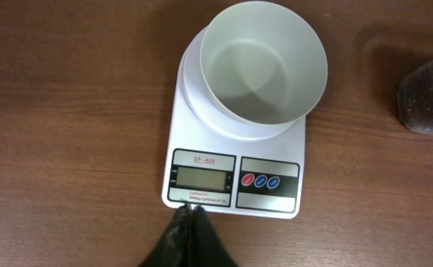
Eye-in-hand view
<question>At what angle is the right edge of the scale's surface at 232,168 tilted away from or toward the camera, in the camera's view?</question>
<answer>15° away</answer>
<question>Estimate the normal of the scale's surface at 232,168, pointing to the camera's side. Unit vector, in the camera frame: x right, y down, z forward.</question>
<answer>[0.19, -0.07, -0.98]</answer>
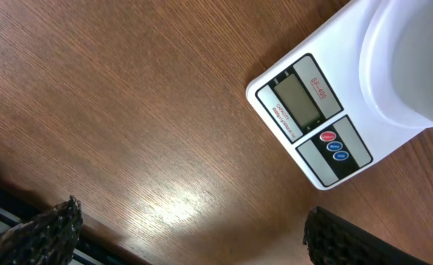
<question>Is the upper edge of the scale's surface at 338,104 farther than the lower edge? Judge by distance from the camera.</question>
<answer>no</answer>
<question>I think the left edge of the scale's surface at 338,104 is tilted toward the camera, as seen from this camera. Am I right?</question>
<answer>yes</answer>
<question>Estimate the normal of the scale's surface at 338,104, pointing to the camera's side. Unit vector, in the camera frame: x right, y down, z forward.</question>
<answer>[0.11, 0.43, -0.89]</answer>
